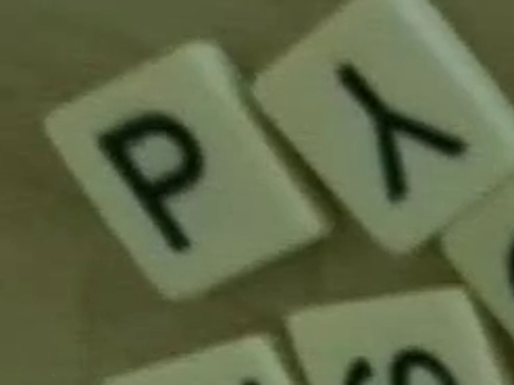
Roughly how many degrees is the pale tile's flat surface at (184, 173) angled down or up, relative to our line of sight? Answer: 10° down
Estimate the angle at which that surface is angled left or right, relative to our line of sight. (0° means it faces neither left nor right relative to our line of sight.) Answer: 34° left
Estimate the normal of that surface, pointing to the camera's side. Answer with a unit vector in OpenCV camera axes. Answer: (-0.53, 0.15, -0.83)
